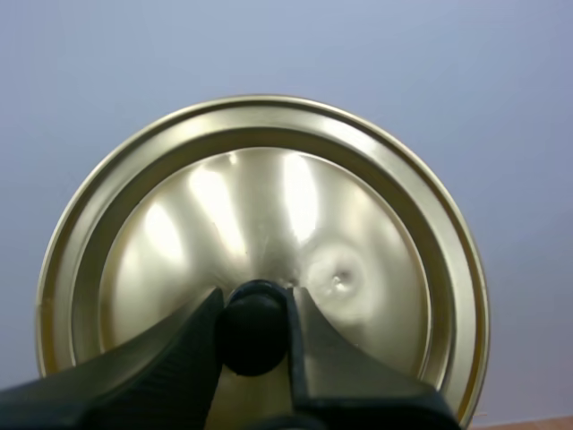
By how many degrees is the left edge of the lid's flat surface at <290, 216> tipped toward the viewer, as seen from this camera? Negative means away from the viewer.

-1

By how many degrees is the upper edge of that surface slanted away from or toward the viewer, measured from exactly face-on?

7 degrees away from the viewer

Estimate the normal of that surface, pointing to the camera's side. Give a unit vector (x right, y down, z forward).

[-0.03, -0.13, -0.99]

